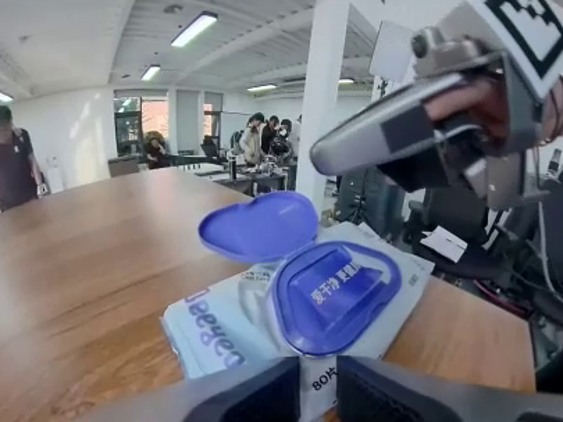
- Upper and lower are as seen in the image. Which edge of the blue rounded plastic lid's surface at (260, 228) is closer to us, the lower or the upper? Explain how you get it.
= Normal (right, down, forward): (0.04, -0.82, -0.57)
Result: the lower edge
